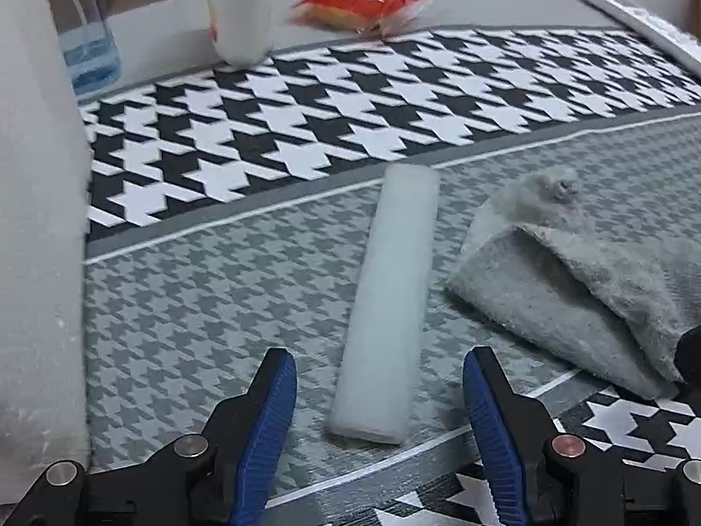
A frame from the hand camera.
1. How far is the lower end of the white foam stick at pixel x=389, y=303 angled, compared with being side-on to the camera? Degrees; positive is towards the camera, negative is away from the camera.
35
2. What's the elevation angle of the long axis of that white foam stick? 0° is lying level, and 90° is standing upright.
1 deg
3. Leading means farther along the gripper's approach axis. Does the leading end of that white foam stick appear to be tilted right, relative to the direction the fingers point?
Yes
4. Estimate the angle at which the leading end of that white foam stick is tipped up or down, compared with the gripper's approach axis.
Up by 35 deg
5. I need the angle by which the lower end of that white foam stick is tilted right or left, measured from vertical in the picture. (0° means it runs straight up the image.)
Left by 10 deg
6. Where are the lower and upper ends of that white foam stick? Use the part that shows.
x=365, y=442 and x=412, y=164
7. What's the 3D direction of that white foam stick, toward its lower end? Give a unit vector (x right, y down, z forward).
[-0.19, 0.79, -0.58]
